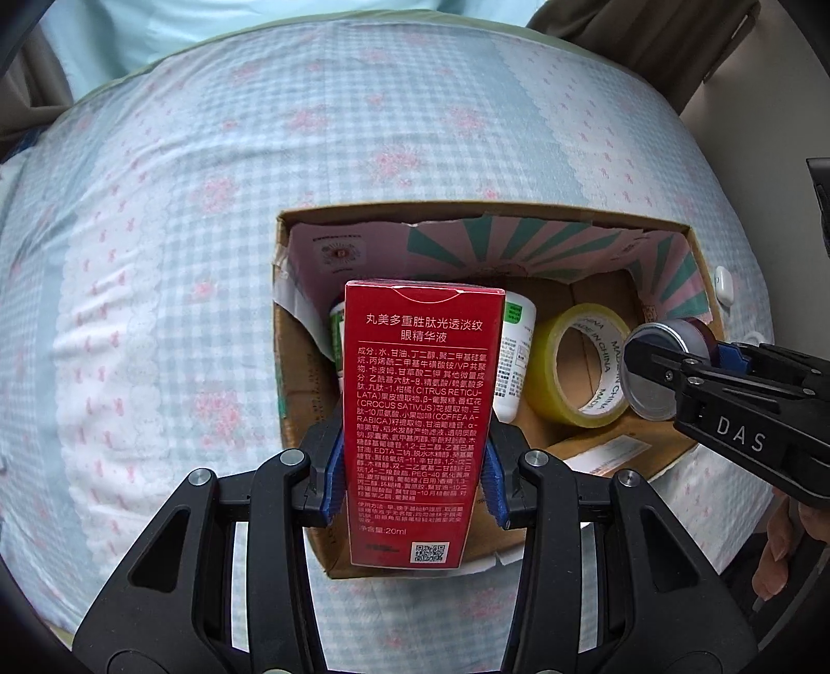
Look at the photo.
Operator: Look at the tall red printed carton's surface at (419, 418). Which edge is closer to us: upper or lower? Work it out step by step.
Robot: Normal (right, down, forward): [-0.01, 0.18, -0.98]
Result: Upper.
